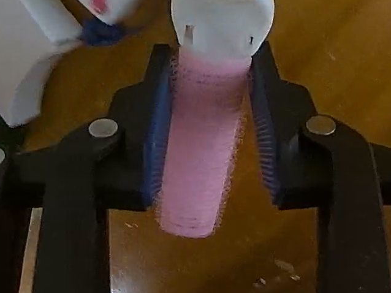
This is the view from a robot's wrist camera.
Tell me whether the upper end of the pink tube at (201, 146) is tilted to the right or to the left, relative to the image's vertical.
Right
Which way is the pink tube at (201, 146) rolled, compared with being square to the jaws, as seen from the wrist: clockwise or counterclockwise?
CW
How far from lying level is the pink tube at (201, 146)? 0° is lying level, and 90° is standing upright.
8 degrees
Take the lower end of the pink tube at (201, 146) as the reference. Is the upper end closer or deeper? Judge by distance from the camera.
Closer
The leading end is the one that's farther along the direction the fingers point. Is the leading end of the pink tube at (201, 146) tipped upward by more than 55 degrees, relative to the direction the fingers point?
Yes
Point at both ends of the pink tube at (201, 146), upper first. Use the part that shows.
(217, 53) and (184, 236)
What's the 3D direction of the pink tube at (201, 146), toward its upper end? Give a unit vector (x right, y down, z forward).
x=0.15, y=-0.87, z=-0.46
